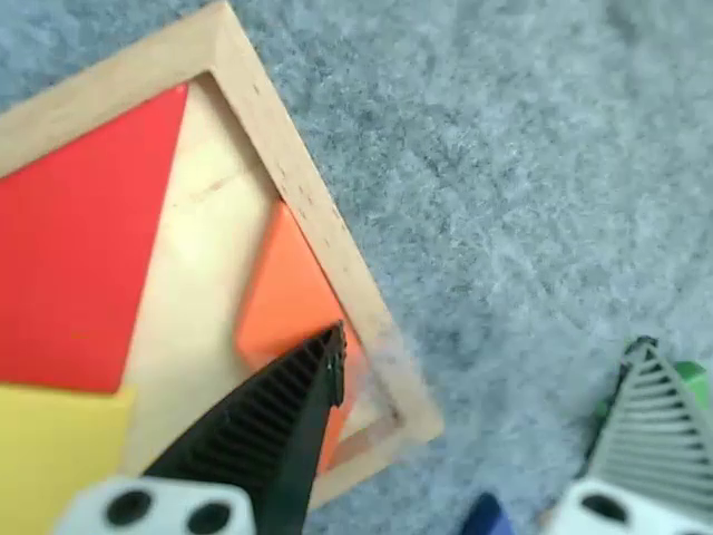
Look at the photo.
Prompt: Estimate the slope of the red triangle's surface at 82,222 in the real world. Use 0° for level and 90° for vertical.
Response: 3°

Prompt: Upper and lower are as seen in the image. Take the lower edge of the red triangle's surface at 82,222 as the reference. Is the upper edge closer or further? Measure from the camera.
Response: closer

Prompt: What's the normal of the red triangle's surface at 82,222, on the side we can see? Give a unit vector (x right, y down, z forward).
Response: x=0.30, y=0.29, z=-0.91

